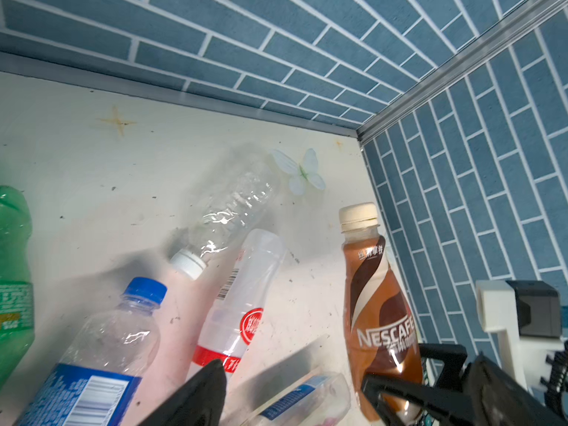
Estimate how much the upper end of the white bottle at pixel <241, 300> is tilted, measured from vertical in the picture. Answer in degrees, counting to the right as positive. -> 23
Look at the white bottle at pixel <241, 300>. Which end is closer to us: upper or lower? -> The lower end.
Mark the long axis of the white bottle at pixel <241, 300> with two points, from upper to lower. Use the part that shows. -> <270, 232> and <206, 383>
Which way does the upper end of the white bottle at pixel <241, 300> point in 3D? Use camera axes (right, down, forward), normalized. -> x=0.35, y=-0.82, z=0.45
